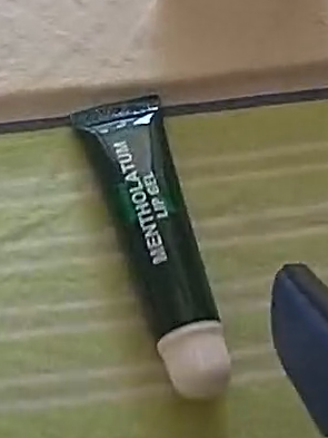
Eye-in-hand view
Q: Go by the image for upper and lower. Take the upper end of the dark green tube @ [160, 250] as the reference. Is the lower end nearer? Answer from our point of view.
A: yes
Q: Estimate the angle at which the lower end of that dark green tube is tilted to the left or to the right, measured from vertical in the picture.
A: to the right by 19°
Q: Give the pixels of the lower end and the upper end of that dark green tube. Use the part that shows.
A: [210, 398] and [110, 102]
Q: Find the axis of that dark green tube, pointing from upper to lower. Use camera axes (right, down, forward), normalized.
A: (0.29, 0.85, -0.43)
